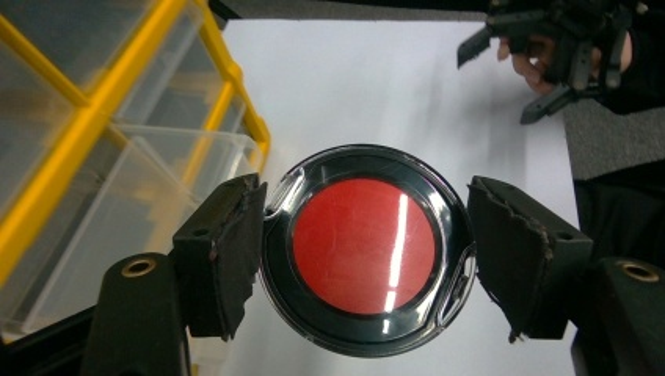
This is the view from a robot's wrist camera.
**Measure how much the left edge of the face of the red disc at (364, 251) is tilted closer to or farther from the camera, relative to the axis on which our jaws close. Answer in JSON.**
{"direction": "closer", "degrees": 1}

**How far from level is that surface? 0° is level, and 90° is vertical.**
8 degrees

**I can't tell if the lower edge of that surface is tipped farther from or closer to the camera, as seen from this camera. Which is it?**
Closer

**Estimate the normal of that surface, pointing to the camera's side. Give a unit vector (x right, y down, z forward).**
x=0.01, y=-0.46, z=-0.89

